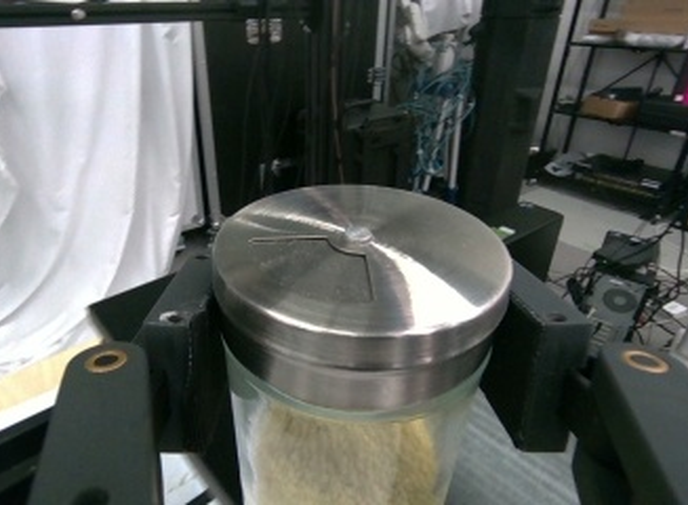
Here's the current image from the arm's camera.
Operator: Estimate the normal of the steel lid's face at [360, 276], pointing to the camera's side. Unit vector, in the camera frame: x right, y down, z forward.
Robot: (0.06, -0.84, -0.54)
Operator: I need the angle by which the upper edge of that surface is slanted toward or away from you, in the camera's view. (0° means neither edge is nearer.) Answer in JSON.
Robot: {"direction": "away", "degrees": 54}
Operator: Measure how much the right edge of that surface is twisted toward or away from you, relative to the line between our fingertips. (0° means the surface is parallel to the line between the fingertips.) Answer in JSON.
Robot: {"direction": "none", "degrees": 0}
